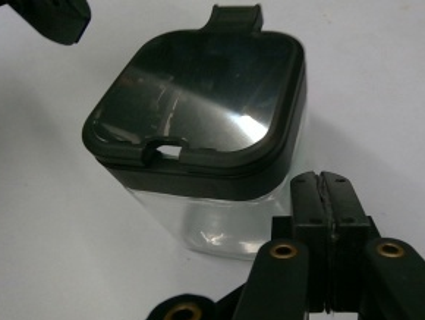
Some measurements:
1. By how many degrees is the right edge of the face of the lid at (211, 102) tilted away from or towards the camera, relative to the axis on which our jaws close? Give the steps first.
Normal (right, down, forward): x=-0.28, y=-0.59, z=-0.76
Line between the fingertips: x=0.97, y=0.00, z=-0.23
Result: towards by 6°
